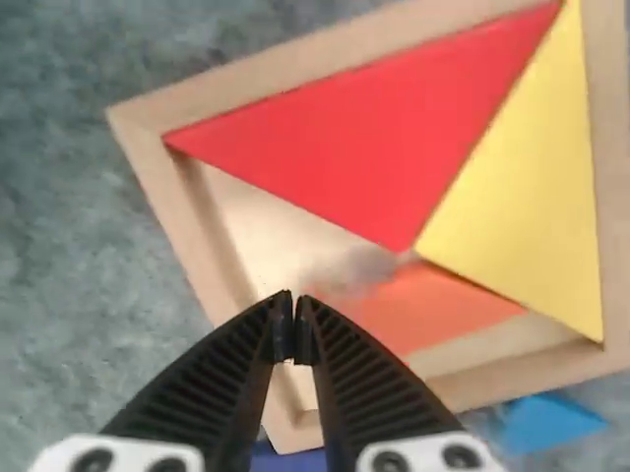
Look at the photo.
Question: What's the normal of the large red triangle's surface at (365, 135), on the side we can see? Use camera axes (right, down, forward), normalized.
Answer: [0.02, 0.41, -0.91]

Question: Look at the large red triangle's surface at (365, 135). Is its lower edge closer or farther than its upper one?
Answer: Farther.

